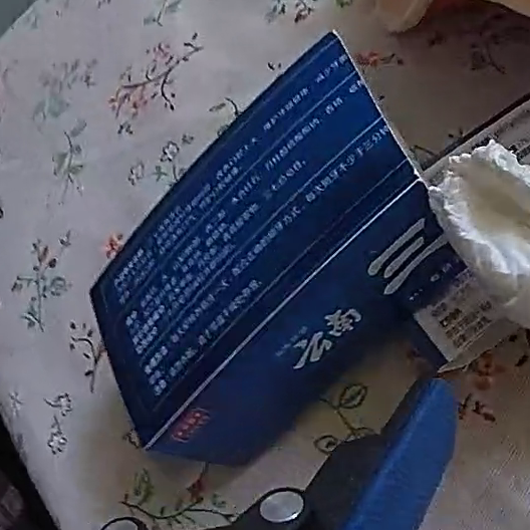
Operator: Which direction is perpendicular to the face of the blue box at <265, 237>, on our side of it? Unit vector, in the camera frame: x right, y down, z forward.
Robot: (-0.56, -0.19, -0.80)
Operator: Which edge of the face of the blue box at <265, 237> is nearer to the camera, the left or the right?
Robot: right
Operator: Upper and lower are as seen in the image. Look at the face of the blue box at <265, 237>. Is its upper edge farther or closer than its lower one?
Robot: farther
